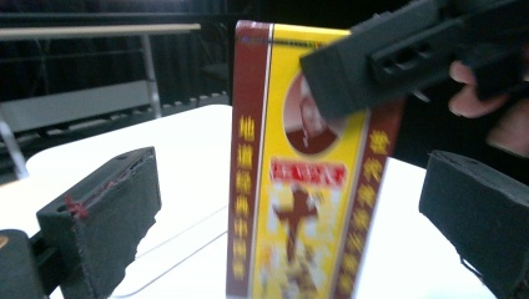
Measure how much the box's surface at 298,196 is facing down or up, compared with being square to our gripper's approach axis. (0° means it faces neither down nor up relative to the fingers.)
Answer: 1 degree down
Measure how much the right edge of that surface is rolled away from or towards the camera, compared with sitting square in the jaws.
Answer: 8 degrees towards
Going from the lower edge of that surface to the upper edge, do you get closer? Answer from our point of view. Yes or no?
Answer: Yes
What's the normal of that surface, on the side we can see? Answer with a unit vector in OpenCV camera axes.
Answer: [-0.14, 0.32, -0.94]
